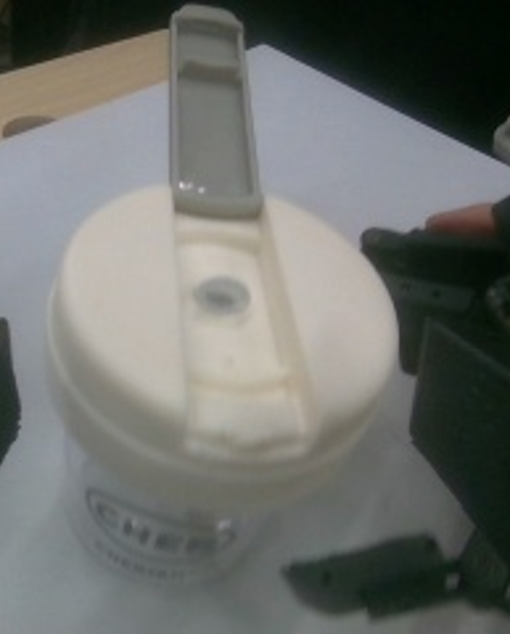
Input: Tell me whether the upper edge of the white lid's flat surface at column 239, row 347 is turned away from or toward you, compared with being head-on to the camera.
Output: away
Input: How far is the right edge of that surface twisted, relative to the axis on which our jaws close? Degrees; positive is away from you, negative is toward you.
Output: 8
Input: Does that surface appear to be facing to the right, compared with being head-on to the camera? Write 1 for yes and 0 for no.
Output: 1
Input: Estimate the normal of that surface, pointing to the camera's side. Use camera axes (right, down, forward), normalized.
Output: x=0.26, y=-0.66, z=-0.70
